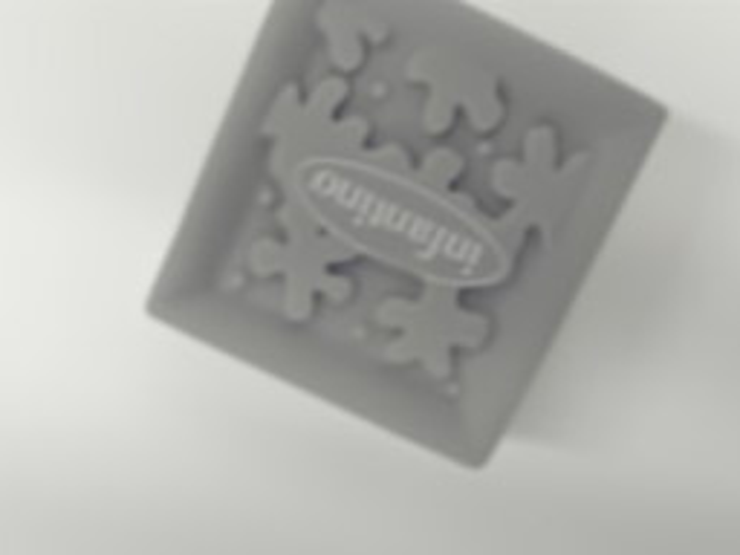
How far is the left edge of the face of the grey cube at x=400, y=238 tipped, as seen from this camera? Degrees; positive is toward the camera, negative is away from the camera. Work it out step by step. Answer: Normal (right, down, forward): (0.08, 0.01, -1.00)
Result: 6
